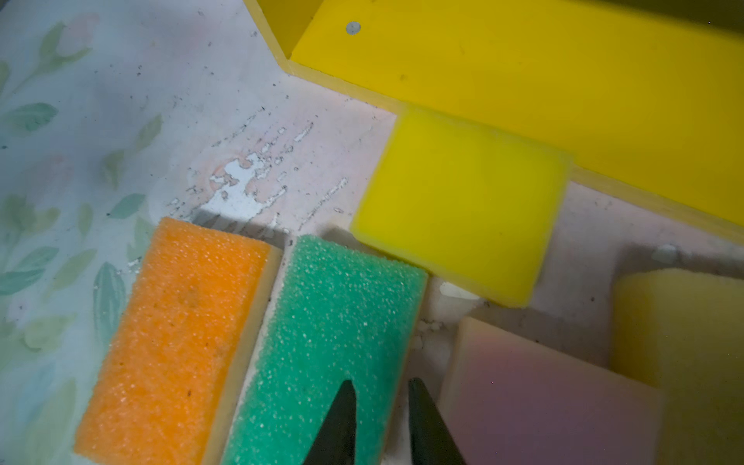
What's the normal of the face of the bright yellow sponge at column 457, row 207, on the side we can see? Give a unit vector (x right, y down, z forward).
x=-0.19, y=-0.23, z=-0.95
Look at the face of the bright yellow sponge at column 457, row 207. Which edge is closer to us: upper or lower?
the lower edge
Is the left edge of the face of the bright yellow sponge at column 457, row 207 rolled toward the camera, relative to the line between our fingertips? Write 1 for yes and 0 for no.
0
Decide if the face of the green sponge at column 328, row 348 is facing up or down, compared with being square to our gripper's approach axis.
up
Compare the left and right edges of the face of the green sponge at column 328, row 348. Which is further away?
the left edge
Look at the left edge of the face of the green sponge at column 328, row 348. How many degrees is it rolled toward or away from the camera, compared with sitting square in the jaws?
away from the camera by 6°
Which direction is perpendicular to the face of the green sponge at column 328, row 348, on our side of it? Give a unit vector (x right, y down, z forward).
x=-0.12, y=-0.25, z=-0.96
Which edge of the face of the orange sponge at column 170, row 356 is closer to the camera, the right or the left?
the right edge
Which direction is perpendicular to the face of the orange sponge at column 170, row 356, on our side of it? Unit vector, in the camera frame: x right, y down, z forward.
x=-0.10, y=-0.26, z=-0.96
